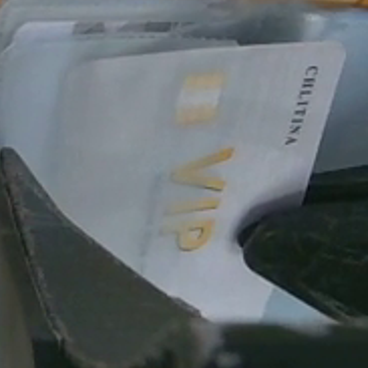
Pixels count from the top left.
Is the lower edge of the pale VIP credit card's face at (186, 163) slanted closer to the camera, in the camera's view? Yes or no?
no
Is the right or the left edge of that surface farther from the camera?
right
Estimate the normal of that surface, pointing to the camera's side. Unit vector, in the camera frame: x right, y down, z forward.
(0.44, 0.58, -0.69)
